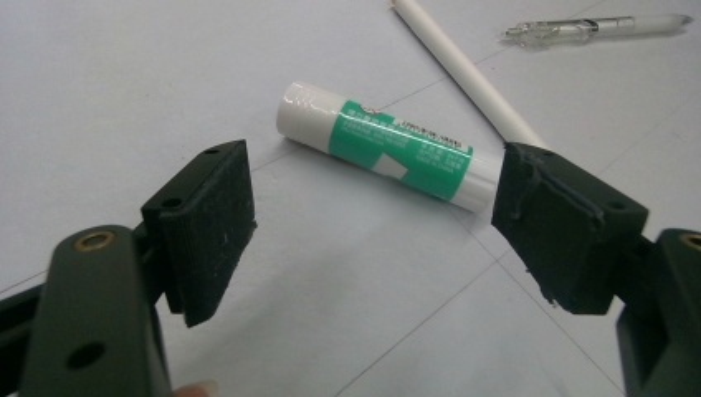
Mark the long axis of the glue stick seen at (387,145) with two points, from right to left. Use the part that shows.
(496,191) and (280,102)
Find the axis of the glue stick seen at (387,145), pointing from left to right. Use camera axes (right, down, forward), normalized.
[0.91, 0.40, -0.14]
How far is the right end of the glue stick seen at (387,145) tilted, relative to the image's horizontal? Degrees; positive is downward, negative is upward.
22
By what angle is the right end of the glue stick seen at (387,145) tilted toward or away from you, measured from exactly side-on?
7° toward
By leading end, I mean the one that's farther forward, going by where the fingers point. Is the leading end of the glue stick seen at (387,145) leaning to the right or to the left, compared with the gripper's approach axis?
Left
